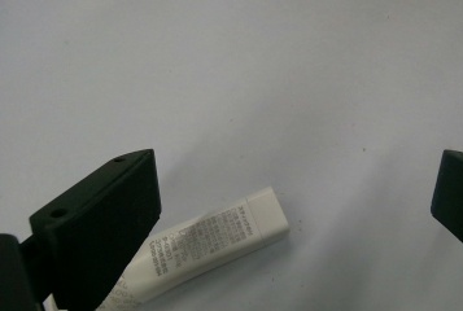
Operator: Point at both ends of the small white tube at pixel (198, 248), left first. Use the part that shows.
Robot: (94, 300) and (281, 207)
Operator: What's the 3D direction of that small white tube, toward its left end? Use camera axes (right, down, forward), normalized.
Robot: x=-0.91, y=0.42, z=-0.03
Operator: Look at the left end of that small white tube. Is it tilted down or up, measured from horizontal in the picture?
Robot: down
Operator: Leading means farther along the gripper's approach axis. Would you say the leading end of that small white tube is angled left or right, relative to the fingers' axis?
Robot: right
